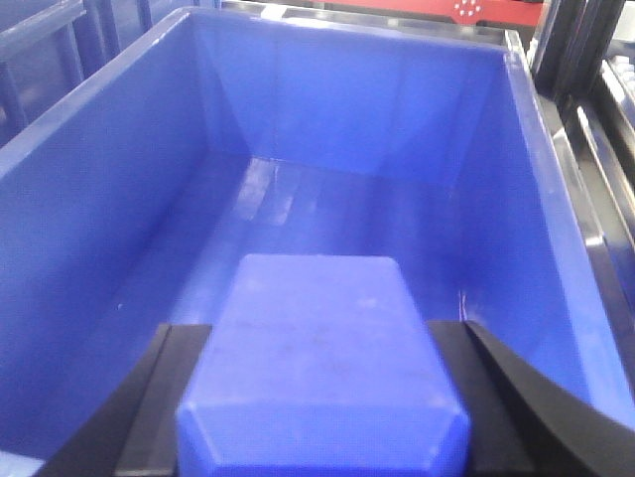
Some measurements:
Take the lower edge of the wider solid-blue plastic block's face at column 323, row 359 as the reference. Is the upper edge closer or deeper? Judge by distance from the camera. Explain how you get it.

Normal (right, down, forward): (0.00, -0.92, -0.39)
Result: Deeper.

